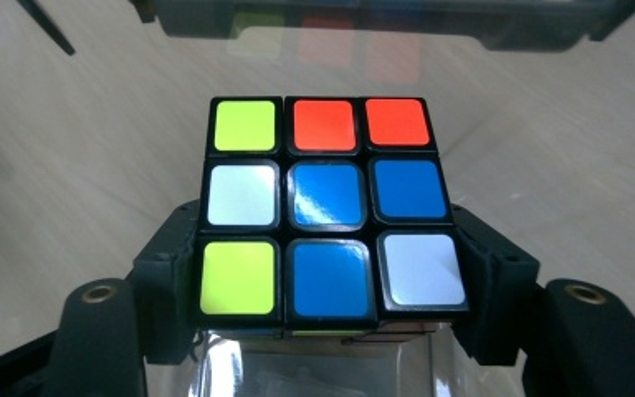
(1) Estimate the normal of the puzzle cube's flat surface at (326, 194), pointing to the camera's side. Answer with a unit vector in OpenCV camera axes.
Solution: x=0.08, y=-0.41, z=-0.91
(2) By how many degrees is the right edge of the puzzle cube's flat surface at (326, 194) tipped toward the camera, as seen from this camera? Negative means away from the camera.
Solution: -7
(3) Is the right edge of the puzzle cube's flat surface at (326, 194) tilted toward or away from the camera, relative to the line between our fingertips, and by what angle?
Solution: 0 deg.
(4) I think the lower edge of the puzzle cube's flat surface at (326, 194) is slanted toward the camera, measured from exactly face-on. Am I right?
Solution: Yep.
